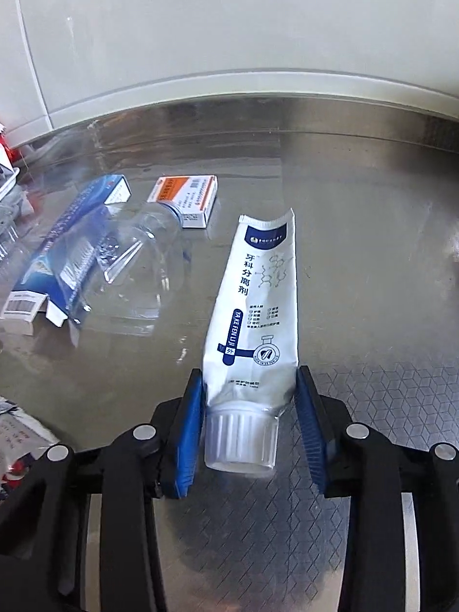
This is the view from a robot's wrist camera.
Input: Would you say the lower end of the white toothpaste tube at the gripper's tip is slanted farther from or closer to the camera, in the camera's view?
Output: closer to the camera
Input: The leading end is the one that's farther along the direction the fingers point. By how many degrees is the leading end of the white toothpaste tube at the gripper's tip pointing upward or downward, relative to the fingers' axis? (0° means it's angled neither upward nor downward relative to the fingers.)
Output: upward by 30 degrees
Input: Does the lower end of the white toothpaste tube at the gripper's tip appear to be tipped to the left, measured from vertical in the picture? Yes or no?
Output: yes
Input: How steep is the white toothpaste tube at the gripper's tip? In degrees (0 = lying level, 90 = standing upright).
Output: 8 degrees
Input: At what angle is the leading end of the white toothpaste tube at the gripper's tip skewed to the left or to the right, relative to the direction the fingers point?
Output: to the right by 7 degrees
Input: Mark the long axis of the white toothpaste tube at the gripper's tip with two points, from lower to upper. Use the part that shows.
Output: (x=231, y=475) and (x=269, y=206)
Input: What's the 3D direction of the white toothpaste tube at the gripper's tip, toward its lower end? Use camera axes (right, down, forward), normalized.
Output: x=-0.16, y=0.71, z=-0.68
